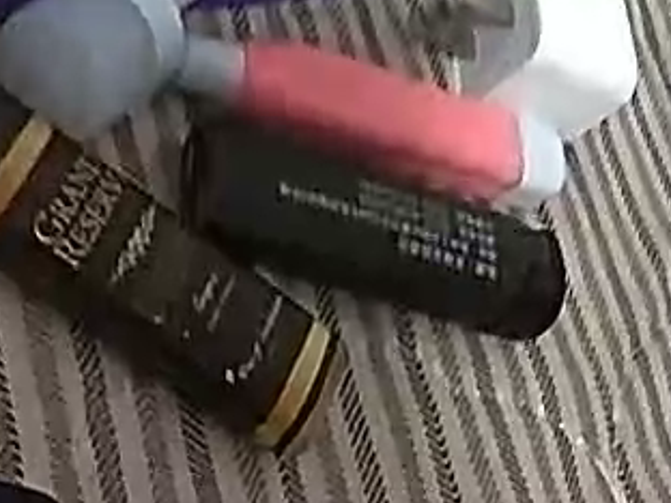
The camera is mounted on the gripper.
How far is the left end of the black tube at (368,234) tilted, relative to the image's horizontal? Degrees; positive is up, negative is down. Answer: 19
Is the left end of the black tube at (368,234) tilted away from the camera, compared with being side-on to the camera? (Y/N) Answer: N
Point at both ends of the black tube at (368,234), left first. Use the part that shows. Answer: (169,166) and (564,303)
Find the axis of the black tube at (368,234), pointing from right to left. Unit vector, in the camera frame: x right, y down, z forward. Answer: (-0.82, -0.28, -0.50)
